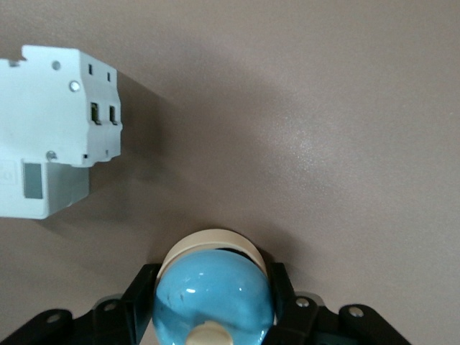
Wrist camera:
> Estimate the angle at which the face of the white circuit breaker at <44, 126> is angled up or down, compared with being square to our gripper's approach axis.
4 deg down
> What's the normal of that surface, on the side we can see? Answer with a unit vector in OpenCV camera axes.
(0.04, 0.19, -0.98)
